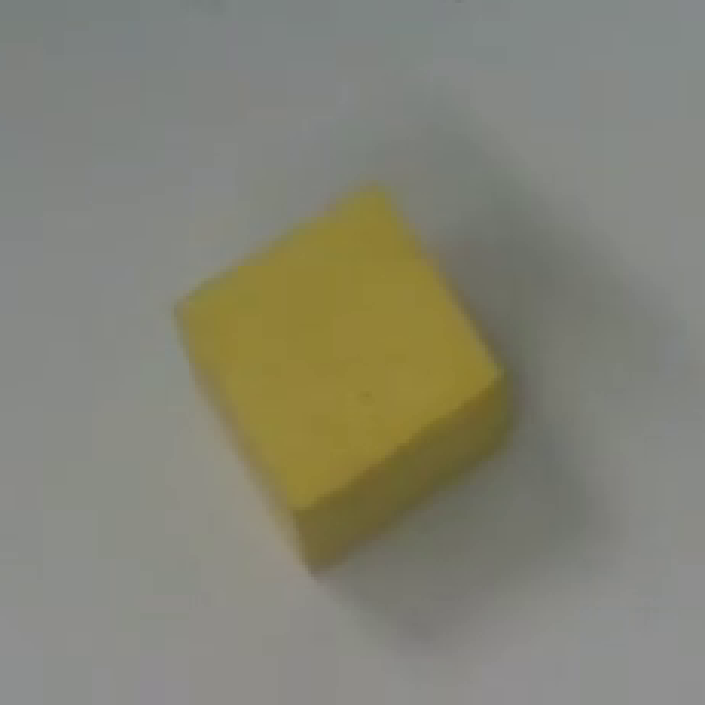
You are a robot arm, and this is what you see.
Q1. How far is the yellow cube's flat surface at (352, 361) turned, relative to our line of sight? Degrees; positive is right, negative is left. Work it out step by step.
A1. Normal (right, down, forward): (-0.05, -0.29, -0.96)
Result: -3

